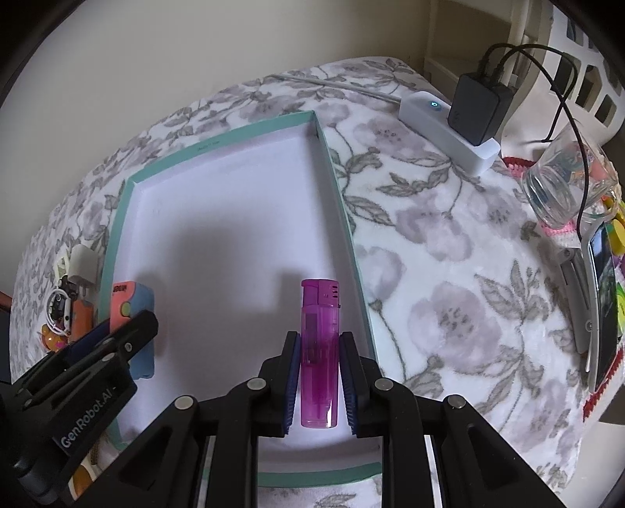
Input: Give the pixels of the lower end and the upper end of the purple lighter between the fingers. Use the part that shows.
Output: [319, 428] and [320, 279]
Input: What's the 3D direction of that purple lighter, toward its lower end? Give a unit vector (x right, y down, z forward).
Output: x=-0.01, y=0.96, z=-0.26
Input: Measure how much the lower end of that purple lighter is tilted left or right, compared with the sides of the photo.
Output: 0°
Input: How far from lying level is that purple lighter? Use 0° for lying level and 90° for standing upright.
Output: 8°
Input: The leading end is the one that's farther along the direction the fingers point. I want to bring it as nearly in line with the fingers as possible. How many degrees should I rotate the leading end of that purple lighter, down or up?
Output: turn it 65° down
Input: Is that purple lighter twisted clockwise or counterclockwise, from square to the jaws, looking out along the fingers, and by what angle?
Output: 0°
